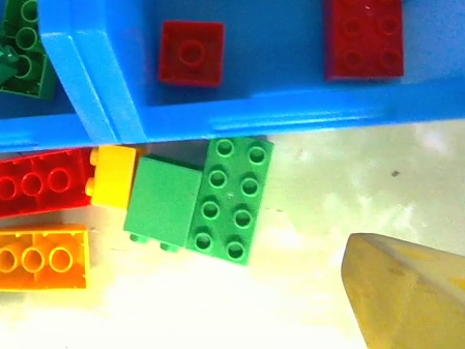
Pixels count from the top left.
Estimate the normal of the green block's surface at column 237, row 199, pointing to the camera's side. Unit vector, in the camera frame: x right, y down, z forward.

x=0.08, y=0.11, z=-0.99

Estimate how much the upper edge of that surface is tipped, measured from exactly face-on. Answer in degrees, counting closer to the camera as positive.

9

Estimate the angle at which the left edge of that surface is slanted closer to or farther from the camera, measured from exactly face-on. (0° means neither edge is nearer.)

Closer to the camera by 5 degrees

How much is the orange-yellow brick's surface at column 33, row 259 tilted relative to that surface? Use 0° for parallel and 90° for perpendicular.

4 degrees

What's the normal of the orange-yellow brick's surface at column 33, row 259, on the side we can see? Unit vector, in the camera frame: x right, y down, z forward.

x=0.04, y=0.05, z=-1.00

